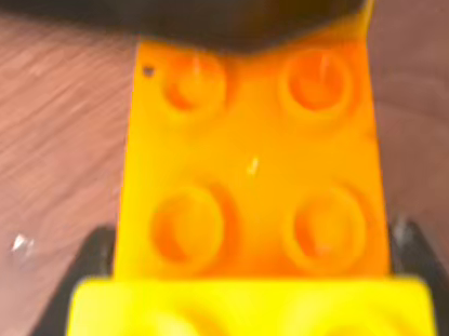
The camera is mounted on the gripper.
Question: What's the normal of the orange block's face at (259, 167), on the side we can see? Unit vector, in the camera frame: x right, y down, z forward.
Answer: [-0.03, -0.32, -0.95]

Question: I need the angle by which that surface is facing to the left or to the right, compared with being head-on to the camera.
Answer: 0 deg

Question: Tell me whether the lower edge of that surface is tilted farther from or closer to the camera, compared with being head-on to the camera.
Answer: closer

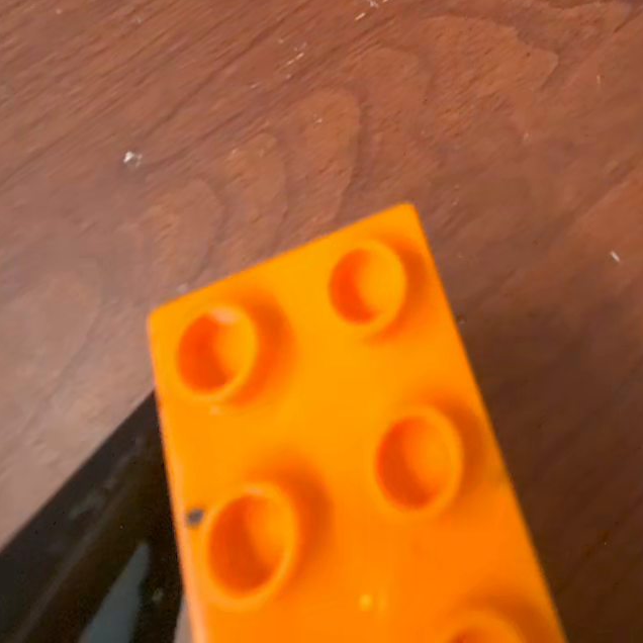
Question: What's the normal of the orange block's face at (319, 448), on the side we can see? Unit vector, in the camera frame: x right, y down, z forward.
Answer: [-0.19, -0.14, -0.97]

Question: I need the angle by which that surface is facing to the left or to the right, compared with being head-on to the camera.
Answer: 10 deg left

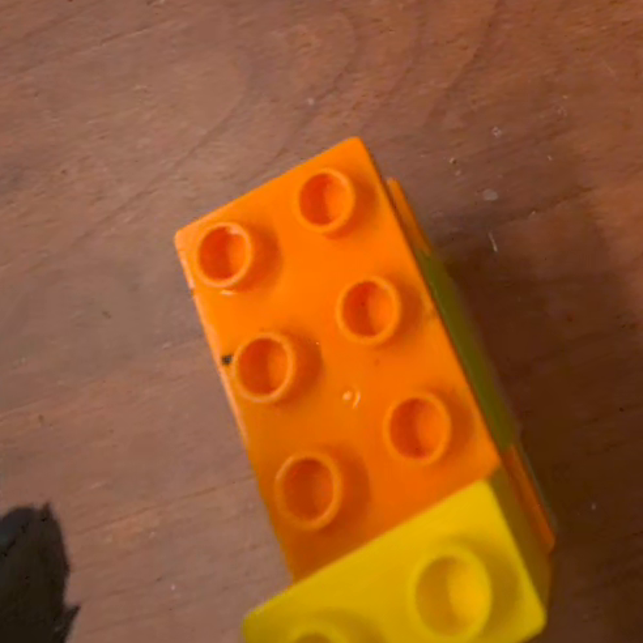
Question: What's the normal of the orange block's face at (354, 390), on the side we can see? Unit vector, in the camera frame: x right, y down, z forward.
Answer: [-0.29, -0.09, -0.95]

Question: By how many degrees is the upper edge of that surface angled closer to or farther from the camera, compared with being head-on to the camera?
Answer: 1 deg farther

